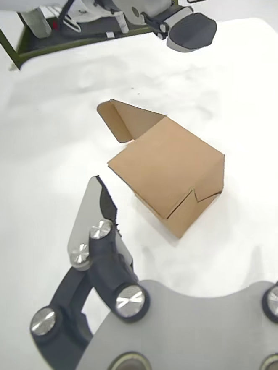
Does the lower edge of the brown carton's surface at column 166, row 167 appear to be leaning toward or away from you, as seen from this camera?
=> Toward me
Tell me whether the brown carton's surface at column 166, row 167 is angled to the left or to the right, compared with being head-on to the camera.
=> To the left
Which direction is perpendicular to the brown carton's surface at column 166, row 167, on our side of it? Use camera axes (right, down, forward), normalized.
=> x=-0.32, y=-0.39, z=-0.86
